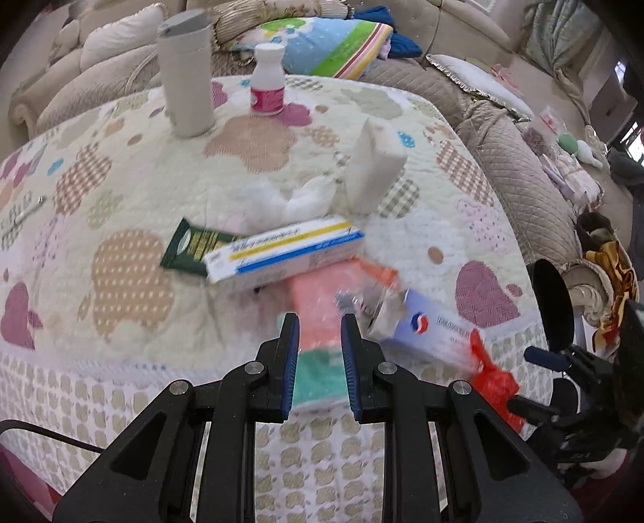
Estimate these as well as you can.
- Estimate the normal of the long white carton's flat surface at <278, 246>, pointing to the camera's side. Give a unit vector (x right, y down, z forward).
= (0.07, -0.77, -0.64)
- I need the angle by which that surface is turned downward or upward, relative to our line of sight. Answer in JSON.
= {"direction": "up", "degrees": 54}
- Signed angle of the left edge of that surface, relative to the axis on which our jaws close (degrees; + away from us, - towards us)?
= -3
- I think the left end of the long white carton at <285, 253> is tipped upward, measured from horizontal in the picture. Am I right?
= No.
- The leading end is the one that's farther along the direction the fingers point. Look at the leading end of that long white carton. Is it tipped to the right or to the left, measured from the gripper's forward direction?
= Right.
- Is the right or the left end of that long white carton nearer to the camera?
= The left end.
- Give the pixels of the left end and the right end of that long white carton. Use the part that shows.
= <208, 278> and <362, 230>
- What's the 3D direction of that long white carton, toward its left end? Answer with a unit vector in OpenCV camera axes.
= (-0.85, 0.29, -0.44)
